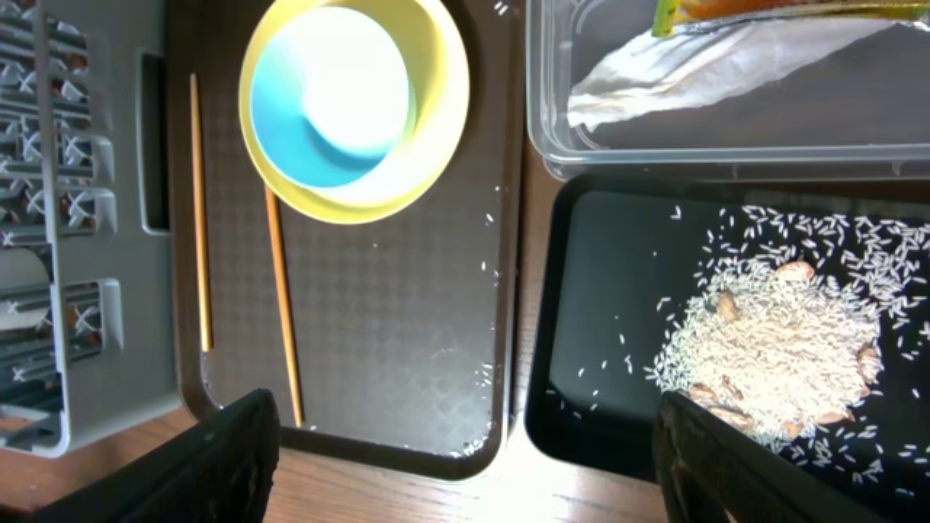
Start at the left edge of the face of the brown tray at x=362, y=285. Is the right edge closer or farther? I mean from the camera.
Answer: closer
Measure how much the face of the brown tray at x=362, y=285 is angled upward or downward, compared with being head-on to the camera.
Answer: 10° down
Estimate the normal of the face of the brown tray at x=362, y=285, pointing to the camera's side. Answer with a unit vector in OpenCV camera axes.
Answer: (-0.26, 0.11, -0.96)
